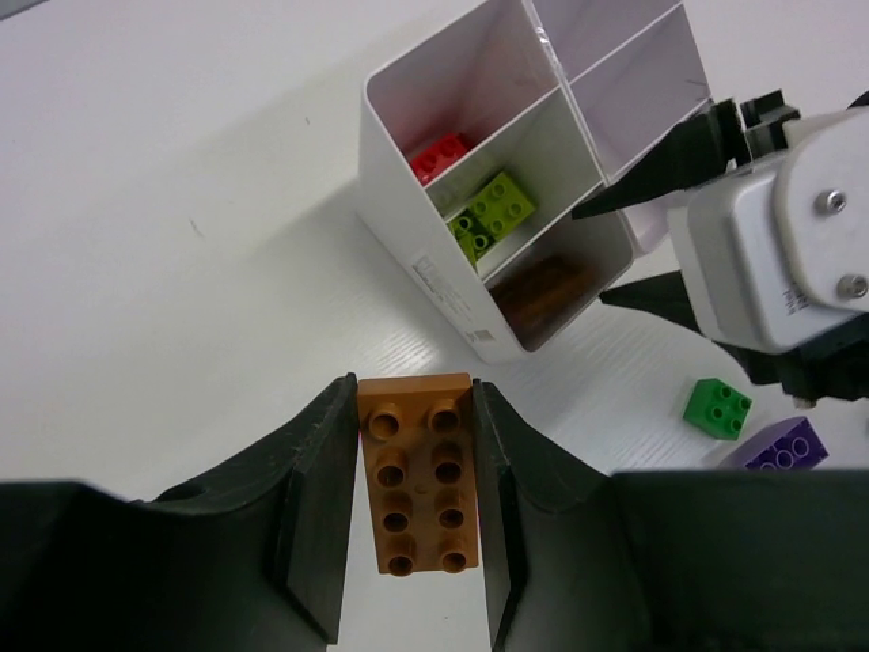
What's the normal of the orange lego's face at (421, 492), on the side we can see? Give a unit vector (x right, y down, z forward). x=0.01, y=0.30, z=-0.95
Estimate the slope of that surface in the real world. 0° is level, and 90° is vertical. 29°.
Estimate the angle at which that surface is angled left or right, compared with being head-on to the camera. Left by 1°.
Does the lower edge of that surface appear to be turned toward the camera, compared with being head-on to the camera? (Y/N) N
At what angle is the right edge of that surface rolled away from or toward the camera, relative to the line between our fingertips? Away from the camera by 1°.
